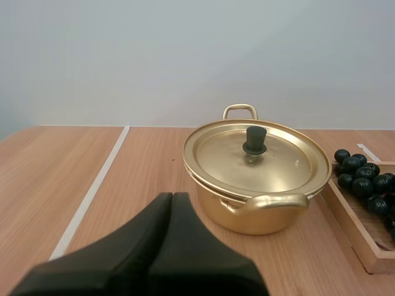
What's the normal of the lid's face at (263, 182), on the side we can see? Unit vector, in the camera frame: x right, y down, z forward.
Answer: [-0.01, -0.85, -0.52]
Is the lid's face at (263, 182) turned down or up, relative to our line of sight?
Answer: Up
